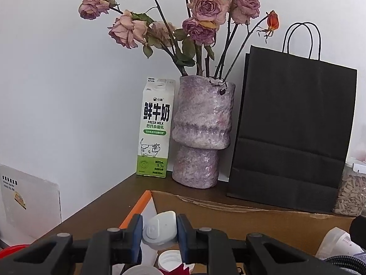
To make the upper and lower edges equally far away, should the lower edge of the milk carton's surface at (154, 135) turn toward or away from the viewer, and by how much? Turn it toward the viewer by 8 deg
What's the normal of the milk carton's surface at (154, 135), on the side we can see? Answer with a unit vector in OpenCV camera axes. x=0.03, y=0.14, z=-0.99
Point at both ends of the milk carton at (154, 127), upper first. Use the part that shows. (159, 78) and (149, 176)
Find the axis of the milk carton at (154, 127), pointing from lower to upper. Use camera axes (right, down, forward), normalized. x=0.12, y=-0.98, z=-0.13
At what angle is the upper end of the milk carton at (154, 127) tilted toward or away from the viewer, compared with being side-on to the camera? Toward the viewer by 6 deg
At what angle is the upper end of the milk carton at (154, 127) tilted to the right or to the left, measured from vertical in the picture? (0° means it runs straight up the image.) To the right by 6 deg
